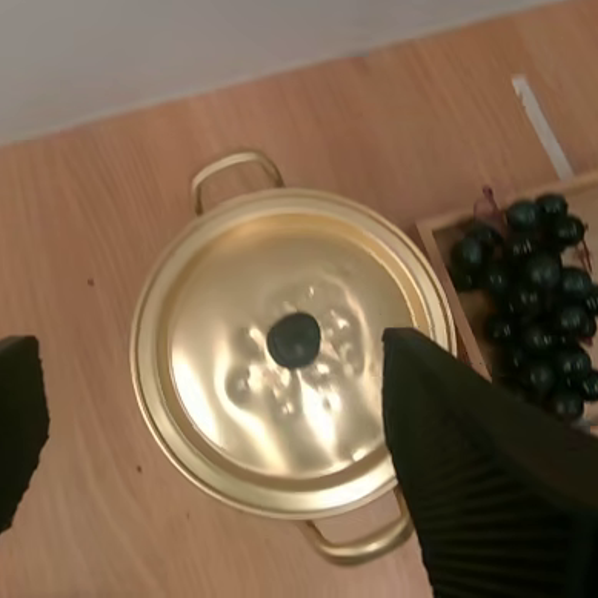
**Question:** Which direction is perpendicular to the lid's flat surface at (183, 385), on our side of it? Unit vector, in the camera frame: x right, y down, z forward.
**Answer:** [0.06, -0.18, -0.98]

